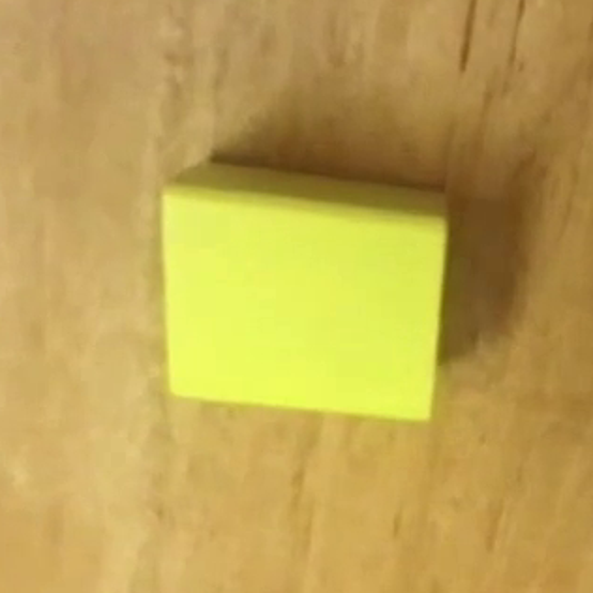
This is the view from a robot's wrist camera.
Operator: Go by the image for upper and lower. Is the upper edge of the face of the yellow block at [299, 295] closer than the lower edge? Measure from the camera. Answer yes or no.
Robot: yes
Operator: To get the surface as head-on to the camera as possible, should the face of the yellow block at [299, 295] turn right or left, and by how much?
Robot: turn it right by 8°
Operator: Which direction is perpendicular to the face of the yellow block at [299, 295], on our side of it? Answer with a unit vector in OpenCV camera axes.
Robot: [-0.13, 0.36, -0.92]
